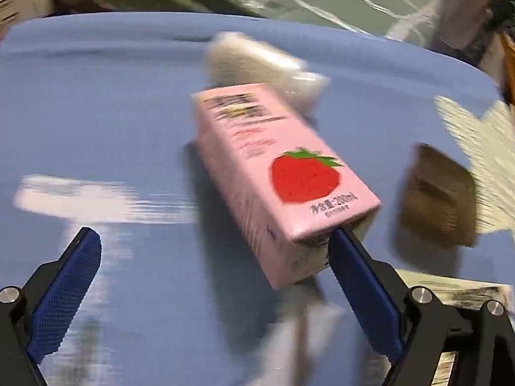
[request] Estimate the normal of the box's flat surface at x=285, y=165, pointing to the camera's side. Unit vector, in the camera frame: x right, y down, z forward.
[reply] (0.05, -0.67, -0.74)
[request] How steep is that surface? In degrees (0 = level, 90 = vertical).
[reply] 15 degrees
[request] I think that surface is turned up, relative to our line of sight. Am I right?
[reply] Yes
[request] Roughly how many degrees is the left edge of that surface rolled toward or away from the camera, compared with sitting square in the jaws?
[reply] 4 degrees away
